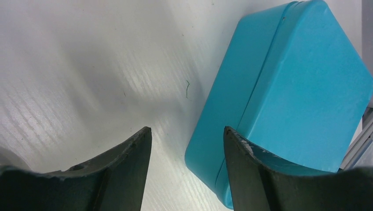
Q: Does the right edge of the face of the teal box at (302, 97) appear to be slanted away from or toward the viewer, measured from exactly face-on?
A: Away
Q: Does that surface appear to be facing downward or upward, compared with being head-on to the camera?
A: Down
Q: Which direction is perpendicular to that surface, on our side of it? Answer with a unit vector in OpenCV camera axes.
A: (0.46, 0.23, -0.86)
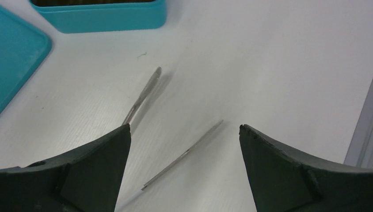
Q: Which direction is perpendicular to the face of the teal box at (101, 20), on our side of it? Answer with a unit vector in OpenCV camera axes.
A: (0.09, 0.98, -0.17)
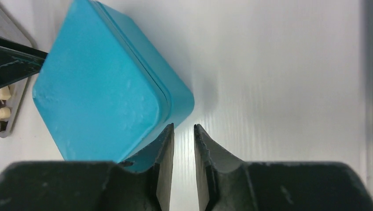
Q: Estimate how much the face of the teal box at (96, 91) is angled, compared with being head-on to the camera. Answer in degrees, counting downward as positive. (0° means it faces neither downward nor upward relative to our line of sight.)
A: 3
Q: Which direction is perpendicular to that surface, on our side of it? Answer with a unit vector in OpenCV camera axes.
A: (-0.47, 0.08, -0.88)
